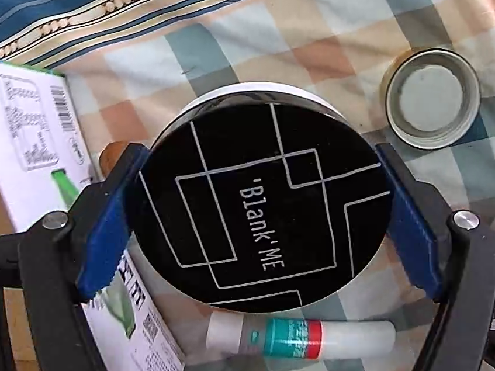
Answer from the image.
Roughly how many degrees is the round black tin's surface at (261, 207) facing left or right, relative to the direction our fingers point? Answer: 1° left
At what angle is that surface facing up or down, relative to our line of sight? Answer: 33° down
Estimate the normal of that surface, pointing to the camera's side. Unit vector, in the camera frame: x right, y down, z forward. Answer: x=-0.03, y=0.49, z=-0.87
